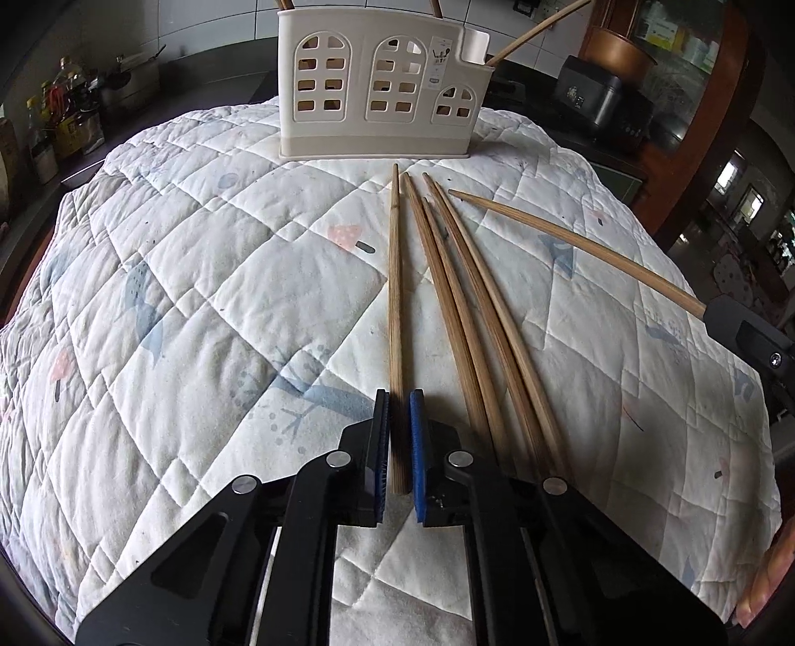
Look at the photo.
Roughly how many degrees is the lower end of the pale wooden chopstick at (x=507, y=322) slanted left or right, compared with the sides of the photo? 25° right
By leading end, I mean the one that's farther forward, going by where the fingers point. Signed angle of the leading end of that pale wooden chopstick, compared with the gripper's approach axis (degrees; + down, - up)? -41
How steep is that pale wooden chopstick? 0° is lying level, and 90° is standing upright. 1°
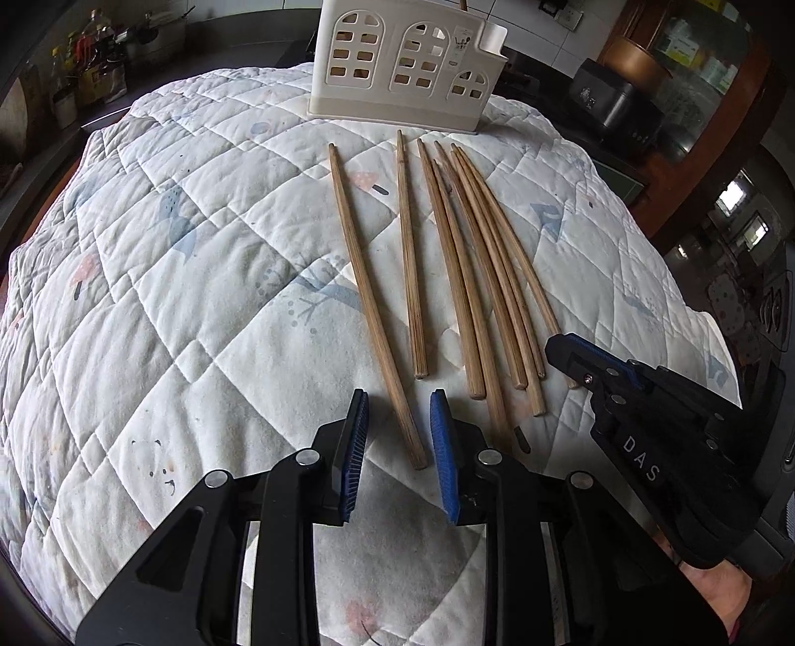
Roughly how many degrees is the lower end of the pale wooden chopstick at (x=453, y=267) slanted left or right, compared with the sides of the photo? 13° right
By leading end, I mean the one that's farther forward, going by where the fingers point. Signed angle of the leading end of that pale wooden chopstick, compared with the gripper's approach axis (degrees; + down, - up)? -45
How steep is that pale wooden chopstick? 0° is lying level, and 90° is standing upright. 0°
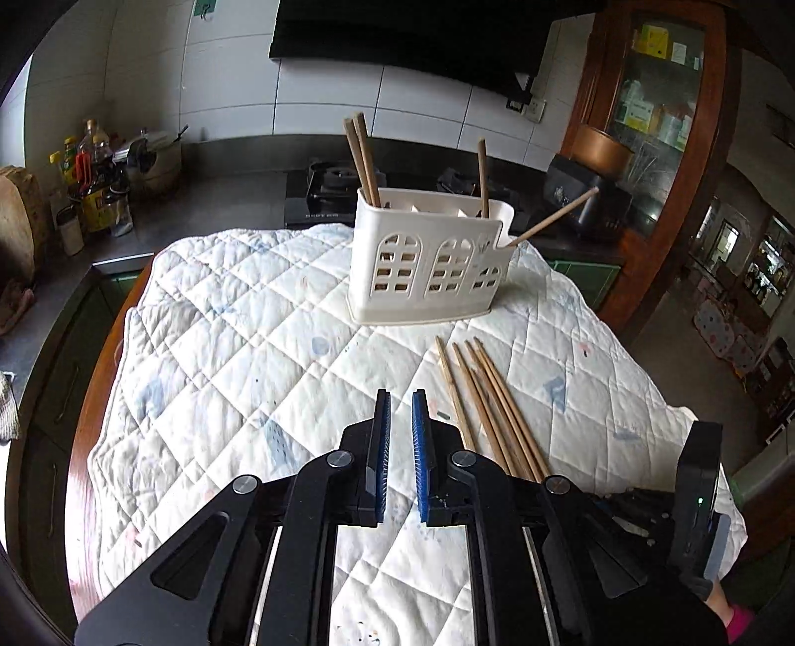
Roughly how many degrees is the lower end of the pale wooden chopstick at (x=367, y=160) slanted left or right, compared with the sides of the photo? 12° right
